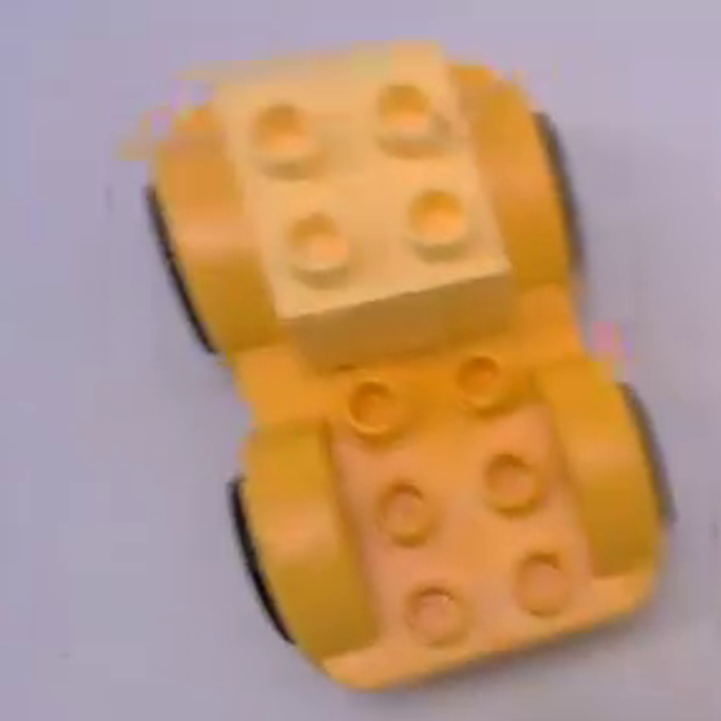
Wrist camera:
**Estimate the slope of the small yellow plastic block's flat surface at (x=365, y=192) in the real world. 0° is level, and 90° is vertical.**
3 degrees

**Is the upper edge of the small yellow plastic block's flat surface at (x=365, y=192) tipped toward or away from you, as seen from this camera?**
Away

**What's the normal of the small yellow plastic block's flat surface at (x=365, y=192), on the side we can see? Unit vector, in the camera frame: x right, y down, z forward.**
(-0.10, -0.36, -0.93)

